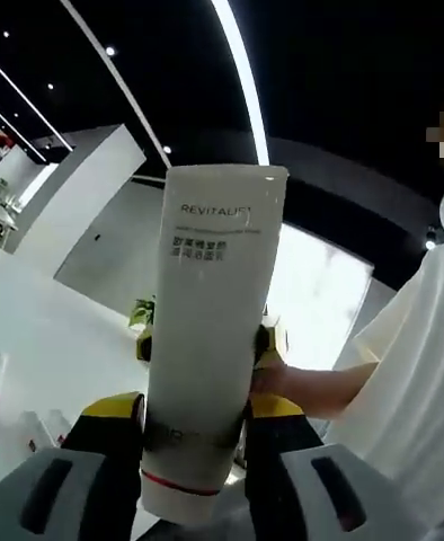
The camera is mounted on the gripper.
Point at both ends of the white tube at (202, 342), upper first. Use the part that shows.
(224, 157) and (171, 522)

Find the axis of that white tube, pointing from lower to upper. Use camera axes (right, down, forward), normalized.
[0.13, -0.99, -0.04]

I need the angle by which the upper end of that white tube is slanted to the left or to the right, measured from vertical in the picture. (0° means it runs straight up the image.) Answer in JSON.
{"direction": "right", "degrees": 8}

